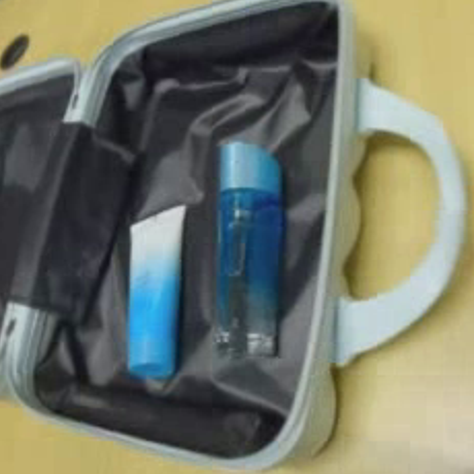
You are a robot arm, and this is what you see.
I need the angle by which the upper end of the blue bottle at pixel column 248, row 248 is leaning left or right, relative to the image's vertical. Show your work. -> Ends: upper column 248, row 141; lower column 247, row 355
Result: 0 degrees
